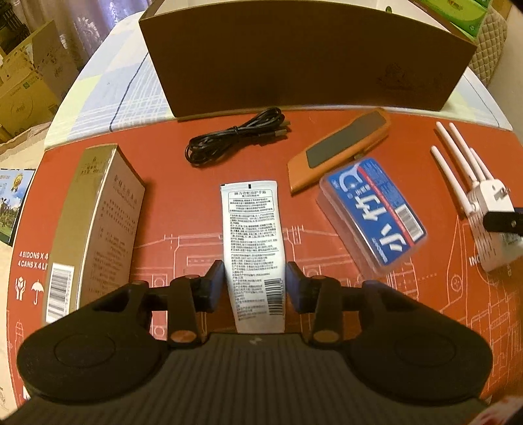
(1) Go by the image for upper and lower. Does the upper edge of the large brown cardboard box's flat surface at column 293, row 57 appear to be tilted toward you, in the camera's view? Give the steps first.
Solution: Normal (right, down, forward): x=0.11, y=0.93, z=-0.36
Result: Yes
